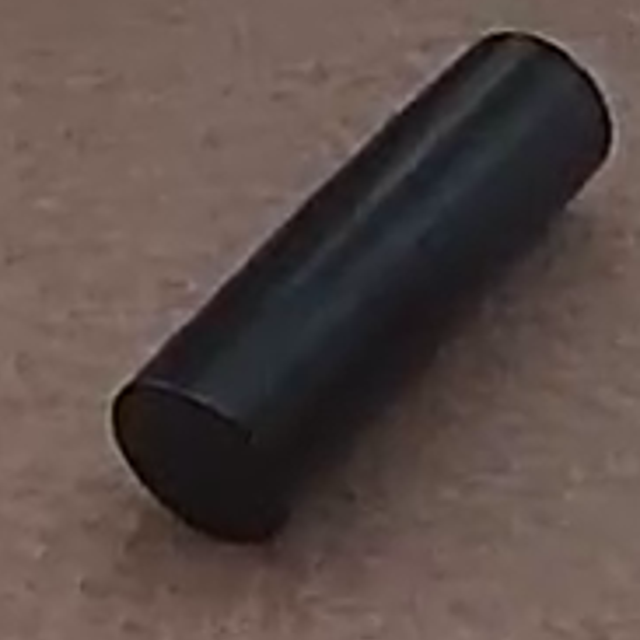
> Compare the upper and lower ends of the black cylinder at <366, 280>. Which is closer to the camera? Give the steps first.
Ends: upper <578, 64>; lower <159, 502>
Axis, lower to upper (right, down, forward): [0.58, -0.62, 0.53]
Result: Lower
